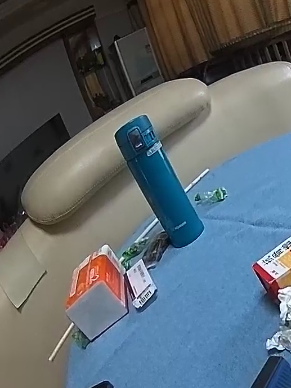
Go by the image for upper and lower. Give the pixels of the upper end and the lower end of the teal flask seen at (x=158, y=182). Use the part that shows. (x=128, y=121) and (x=192, y=242)
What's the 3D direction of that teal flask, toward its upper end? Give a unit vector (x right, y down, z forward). x=-0.52, y=-0.82, z=-0.25
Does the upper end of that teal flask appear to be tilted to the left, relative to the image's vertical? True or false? True
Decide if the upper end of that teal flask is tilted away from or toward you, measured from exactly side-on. Toward
